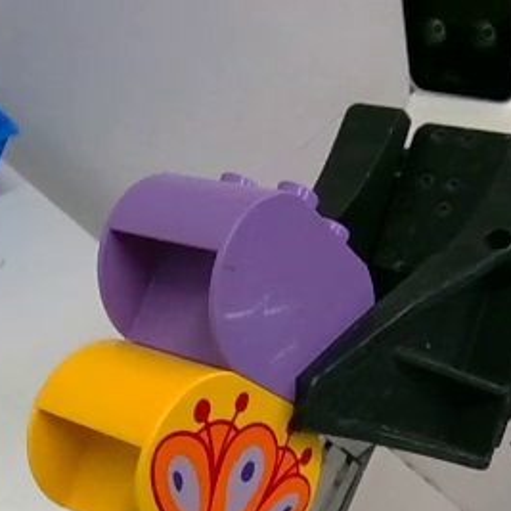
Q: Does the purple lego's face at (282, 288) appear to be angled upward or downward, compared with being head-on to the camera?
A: down
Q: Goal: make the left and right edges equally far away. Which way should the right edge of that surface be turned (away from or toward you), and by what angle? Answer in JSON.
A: {"turn": "toward", "degrees": 52}
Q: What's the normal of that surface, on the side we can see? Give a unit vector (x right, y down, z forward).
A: (0.76, 0.16, -0.63)
